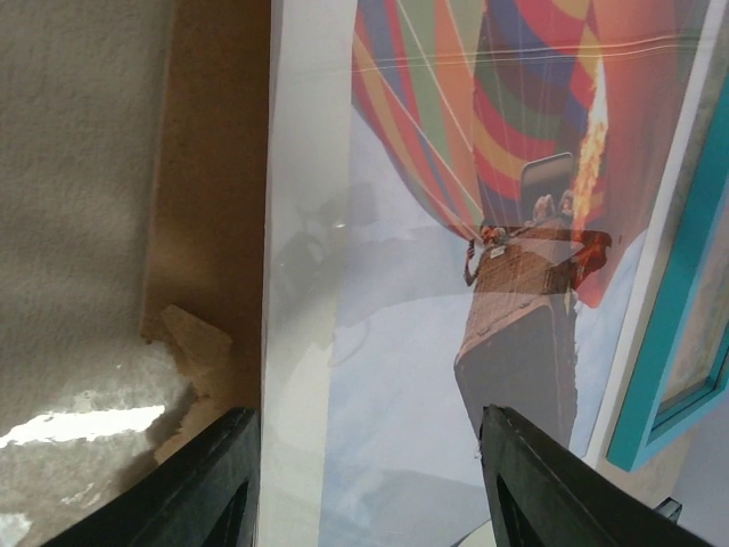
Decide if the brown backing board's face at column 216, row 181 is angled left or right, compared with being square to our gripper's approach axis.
Right.
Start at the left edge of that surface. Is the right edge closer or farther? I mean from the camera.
Farther.
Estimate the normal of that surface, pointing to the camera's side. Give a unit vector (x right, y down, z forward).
x=0.62, y=0.26, z=-0.74
